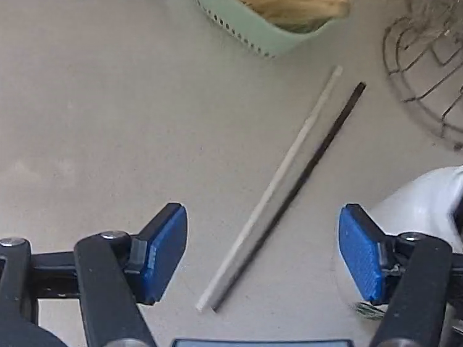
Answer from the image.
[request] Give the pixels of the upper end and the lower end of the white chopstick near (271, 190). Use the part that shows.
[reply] (340, 66) and (200, 312)
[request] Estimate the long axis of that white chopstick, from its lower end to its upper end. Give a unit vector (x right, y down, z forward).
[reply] [0.48, -0.76, 0.45]
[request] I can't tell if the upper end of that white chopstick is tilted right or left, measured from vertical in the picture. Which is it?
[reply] right
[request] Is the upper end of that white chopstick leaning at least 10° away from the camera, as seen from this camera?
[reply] yes
